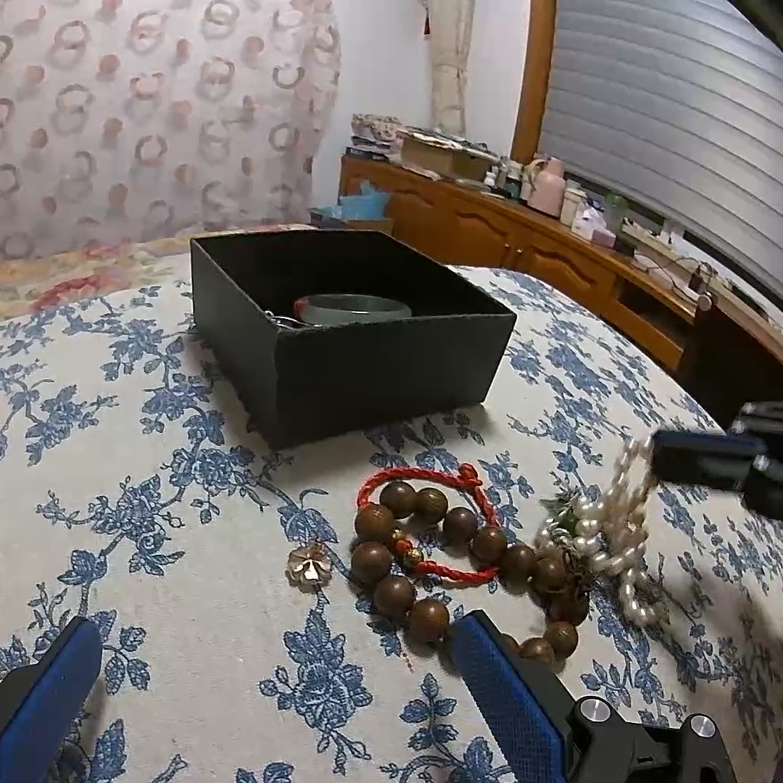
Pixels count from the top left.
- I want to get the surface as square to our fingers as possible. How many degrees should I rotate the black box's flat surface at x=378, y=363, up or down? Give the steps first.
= Normal (right, down, forward): x=0.54, y=0.58, z=-0.61
Fingers: x=-0.26, y=-0.04, z=0.97
Result: turn it up by 35 degrees
